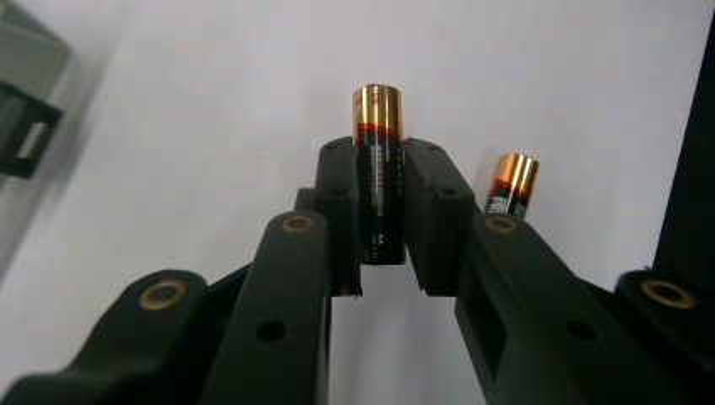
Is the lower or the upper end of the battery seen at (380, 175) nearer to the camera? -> lower
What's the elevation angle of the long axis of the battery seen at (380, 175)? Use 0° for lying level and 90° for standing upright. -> 3°
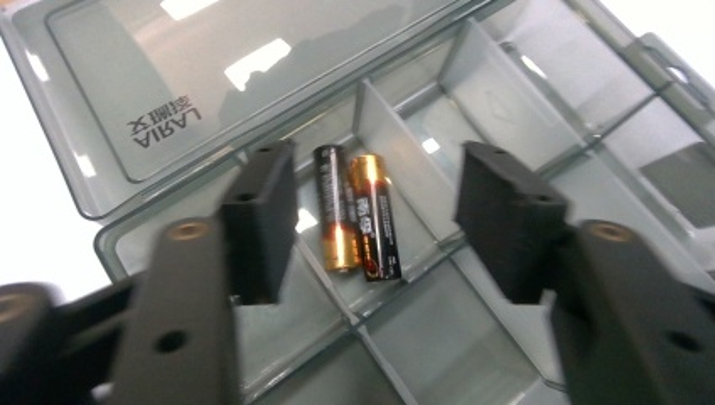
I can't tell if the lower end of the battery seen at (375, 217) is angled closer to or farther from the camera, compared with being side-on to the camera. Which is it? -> closer
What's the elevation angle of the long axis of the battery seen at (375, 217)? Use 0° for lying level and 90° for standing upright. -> 0°
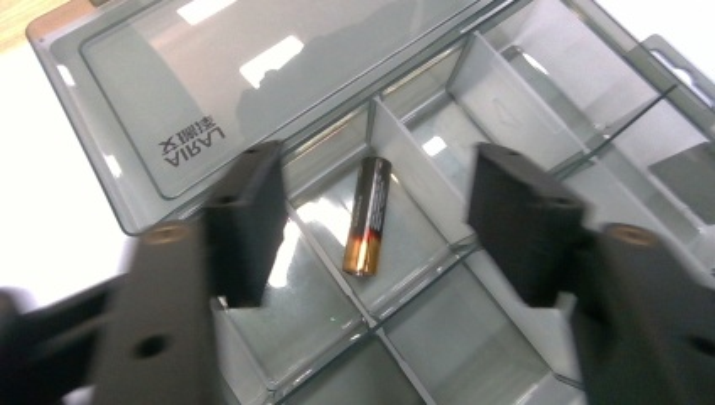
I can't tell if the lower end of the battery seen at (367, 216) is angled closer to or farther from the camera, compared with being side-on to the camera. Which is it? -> closer
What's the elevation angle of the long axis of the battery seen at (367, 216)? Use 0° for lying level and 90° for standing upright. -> 6°
